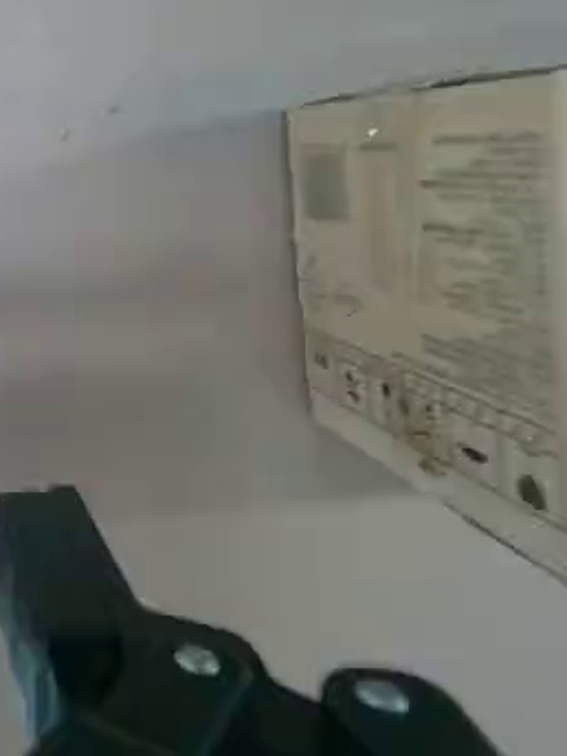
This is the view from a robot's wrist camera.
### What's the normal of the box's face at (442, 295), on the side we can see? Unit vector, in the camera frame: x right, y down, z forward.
x=-0.92, y=0.15, z=-0.36

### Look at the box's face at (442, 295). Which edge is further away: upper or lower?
The lower edge.

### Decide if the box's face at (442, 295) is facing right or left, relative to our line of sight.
Left.

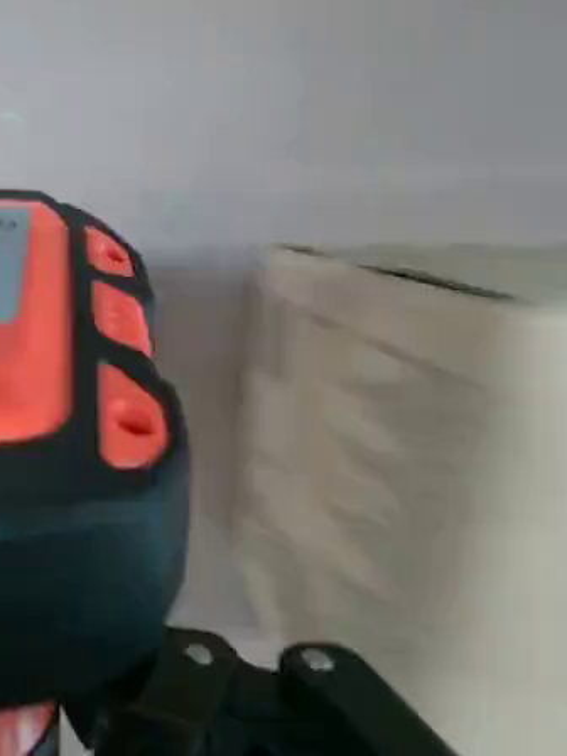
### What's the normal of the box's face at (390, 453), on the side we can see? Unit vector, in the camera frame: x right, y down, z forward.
x=-0.95, y=-0.01, z=-0.30

